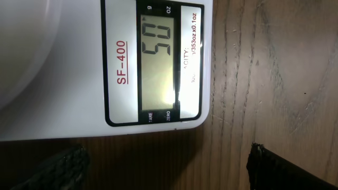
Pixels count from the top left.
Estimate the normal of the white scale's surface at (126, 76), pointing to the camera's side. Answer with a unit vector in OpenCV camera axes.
[0.27, 0.12, -0.96]
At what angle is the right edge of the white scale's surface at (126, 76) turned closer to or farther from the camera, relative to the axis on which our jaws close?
Farther by 16 degrees
